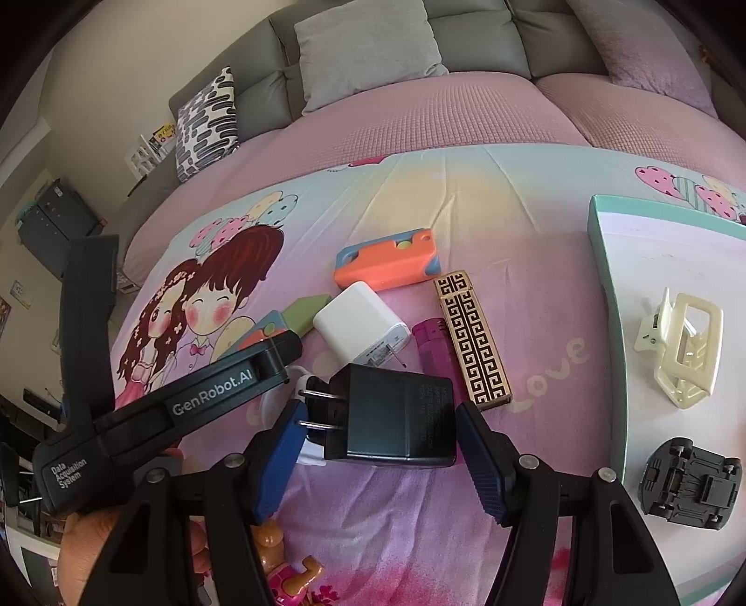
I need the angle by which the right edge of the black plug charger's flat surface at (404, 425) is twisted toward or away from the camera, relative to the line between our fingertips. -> away by 20 degrees
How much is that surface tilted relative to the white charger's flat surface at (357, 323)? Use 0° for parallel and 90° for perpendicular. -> 38 degrees
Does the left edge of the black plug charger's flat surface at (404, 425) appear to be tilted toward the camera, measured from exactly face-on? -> yes
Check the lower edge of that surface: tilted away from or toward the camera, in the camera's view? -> toward
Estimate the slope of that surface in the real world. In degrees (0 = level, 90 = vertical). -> 41 degrees
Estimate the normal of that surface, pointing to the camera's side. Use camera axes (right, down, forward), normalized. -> [0.34, -0.54, -0.77]
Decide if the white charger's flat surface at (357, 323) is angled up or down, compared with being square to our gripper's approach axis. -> up
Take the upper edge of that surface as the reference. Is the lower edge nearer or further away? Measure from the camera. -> nearer
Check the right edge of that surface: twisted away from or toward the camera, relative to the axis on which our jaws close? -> toward
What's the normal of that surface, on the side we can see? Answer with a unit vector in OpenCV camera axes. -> [-0.31, -0.50, -0.81]
